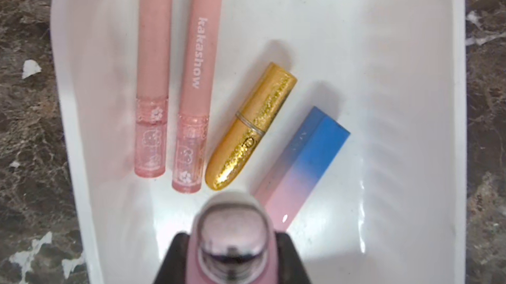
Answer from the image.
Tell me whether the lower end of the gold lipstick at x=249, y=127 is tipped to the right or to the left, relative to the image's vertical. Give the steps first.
Ends: lower x=213, y=189; upper x=282, y=68
Result: Left
